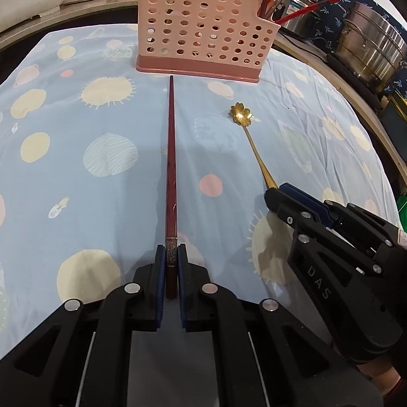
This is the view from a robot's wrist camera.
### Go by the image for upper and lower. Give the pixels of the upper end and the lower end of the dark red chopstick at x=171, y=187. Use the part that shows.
x=171, y=75 and x=171, y=299

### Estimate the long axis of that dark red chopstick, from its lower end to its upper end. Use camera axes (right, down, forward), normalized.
[-0.07, -0.90, 0.42]

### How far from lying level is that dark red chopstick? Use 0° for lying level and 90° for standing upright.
2°

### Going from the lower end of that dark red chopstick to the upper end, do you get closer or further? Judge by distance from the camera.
further

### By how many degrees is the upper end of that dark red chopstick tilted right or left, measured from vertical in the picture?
0°

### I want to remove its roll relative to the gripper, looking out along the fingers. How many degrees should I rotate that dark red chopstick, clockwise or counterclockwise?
0°

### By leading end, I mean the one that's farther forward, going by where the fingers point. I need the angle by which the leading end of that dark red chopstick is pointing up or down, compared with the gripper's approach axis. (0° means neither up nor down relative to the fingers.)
up by 48°

